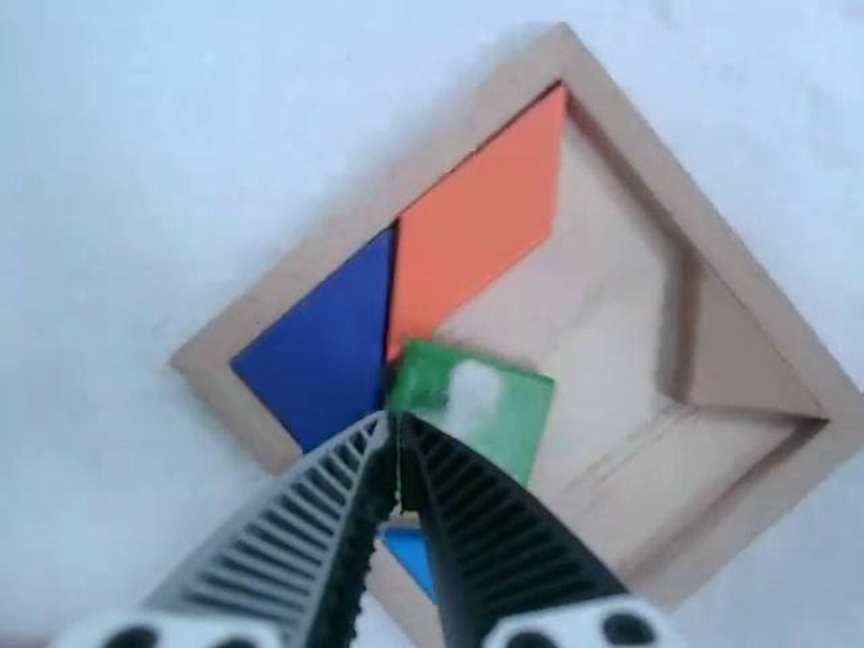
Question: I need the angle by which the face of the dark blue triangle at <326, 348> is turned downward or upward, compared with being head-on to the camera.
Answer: 5 degrees downward

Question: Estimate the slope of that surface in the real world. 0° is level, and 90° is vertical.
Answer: 4 degrees

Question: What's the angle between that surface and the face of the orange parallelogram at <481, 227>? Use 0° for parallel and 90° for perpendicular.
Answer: 2 degrees

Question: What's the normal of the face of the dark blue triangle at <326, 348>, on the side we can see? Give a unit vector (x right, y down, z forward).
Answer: x=0.08, y=0.04, z=-1.00

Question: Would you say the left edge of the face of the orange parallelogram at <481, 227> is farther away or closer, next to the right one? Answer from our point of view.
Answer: closer

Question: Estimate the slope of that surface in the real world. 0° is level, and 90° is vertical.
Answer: 6 degrees

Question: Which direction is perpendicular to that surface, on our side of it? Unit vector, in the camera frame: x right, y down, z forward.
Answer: x=0.12, y=0.05, z=-0.99

